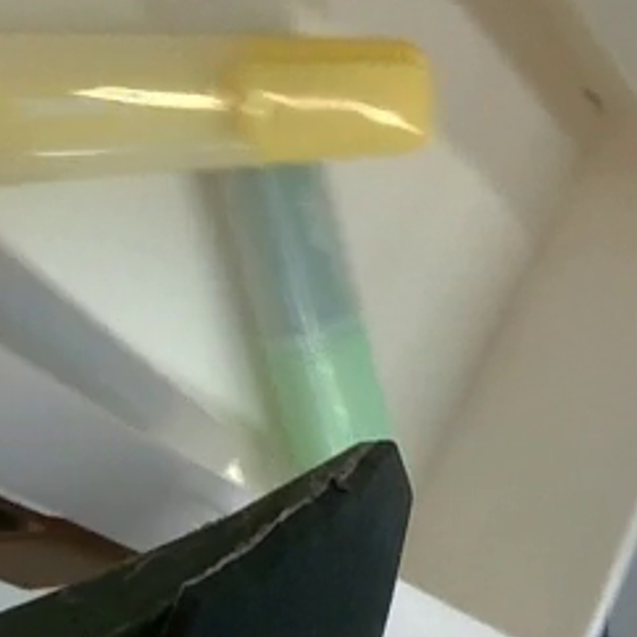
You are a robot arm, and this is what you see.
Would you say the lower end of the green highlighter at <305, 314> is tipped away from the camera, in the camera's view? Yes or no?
yes

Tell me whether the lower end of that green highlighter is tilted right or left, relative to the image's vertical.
right

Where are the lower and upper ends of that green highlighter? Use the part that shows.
<343, 459> and <266, 165>

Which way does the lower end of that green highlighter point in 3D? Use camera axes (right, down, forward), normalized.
x=0.23, y=0.94, z=0.25

